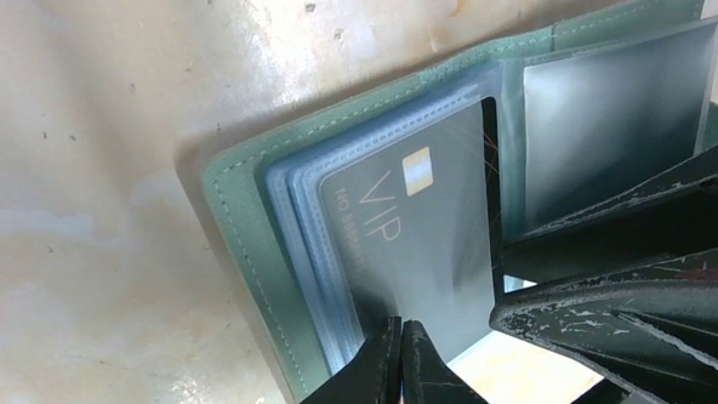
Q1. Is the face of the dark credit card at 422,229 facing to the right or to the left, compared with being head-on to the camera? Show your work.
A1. Normal (right, down, forward): [0.53, 0.32, -0.79]
Result: Right

